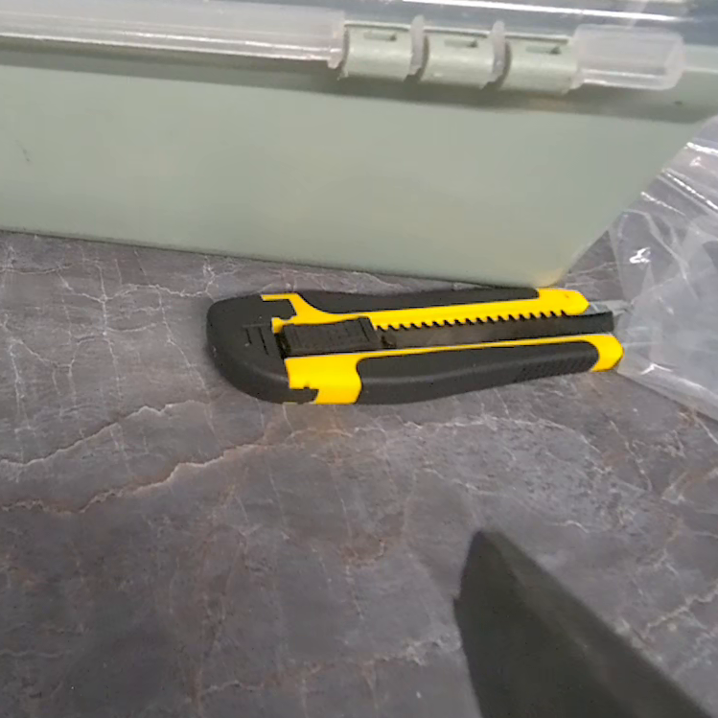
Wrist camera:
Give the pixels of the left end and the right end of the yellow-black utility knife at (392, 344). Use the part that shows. (208, 354) and (619, 332)
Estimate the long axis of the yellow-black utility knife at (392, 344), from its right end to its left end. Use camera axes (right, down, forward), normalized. [-0.90, 0.08, -0.43]
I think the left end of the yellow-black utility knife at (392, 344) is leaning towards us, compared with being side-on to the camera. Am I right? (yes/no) yes
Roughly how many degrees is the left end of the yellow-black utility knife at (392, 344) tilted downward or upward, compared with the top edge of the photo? 3° down
